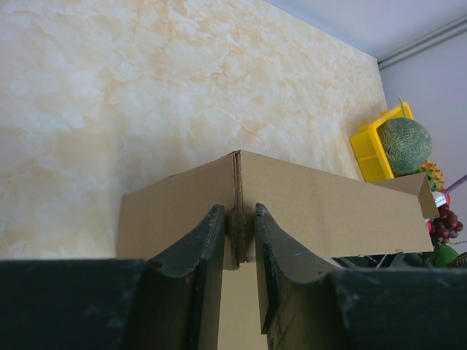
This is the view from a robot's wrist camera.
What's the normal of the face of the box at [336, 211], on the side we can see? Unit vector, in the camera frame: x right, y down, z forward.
[0.61, -0.28, -0.74]
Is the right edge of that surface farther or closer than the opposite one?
farther
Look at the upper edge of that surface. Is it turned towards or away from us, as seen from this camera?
away
